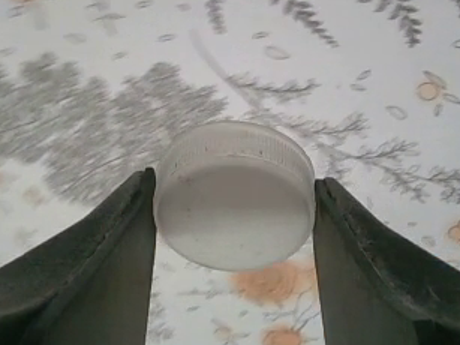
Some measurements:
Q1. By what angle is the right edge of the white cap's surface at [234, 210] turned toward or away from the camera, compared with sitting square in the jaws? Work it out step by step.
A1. Normal (right, down, forward): (-0.02, 0.62, -0.78)
Line between the fingertips: (1.00, 0.01, -0.02)
Result: 0 degrees

